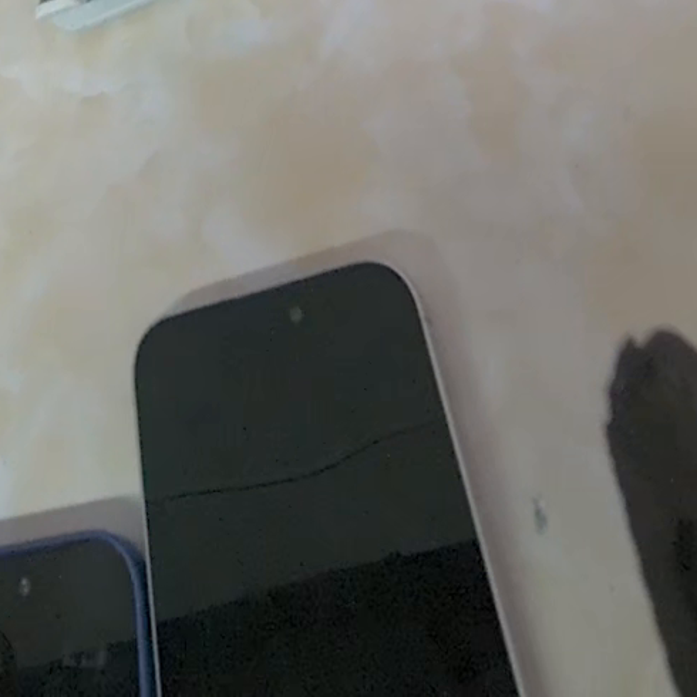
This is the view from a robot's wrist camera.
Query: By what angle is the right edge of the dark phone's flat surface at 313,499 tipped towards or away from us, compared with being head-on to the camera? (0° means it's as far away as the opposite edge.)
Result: 18 degrees towards
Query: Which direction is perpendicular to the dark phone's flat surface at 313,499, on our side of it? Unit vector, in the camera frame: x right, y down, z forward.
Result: [-0.27, -0.19, -0.94]
